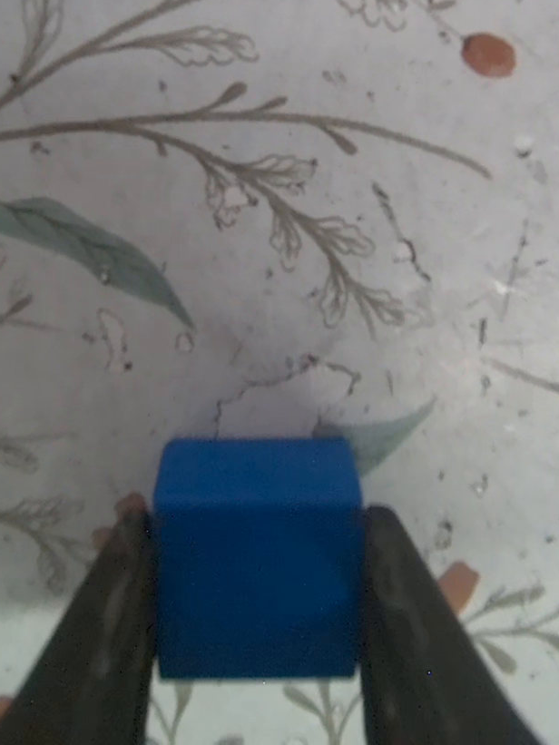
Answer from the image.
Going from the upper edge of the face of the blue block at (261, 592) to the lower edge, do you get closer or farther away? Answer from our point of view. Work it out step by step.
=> Normal (right, down, forward): [0.03, 0.41, -0.91]
Result: Farther away
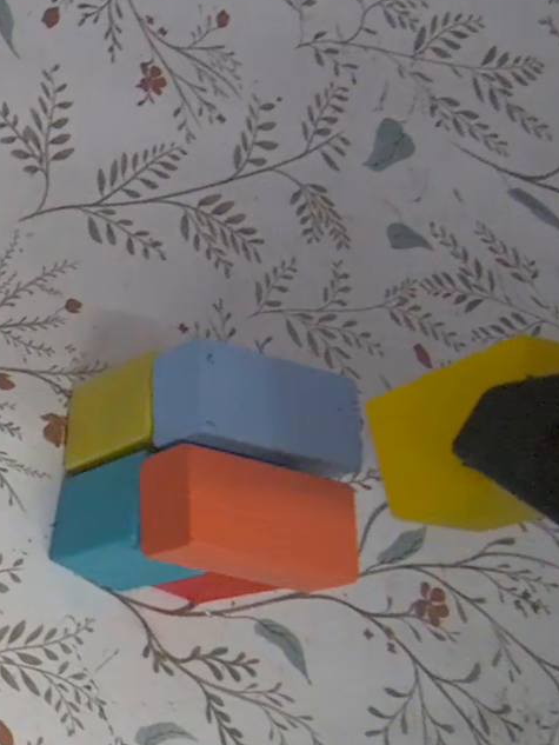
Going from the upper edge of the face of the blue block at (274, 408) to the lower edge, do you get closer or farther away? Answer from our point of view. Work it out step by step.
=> Normal (right, down, forward): [0.79, -0.31, -0.53]
Result: Closer
